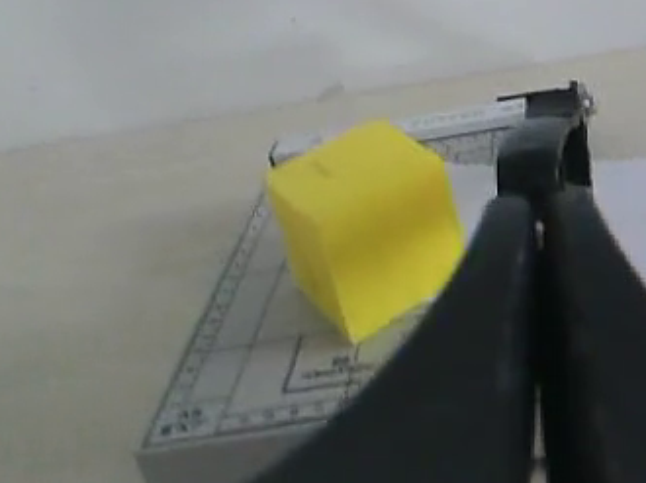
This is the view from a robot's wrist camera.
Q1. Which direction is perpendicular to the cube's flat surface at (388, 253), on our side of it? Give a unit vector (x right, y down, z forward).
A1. [0.41, 0.39, -0.83]

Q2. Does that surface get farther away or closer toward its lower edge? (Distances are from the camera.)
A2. farther away

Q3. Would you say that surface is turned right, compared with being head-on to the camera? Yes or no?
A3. yes

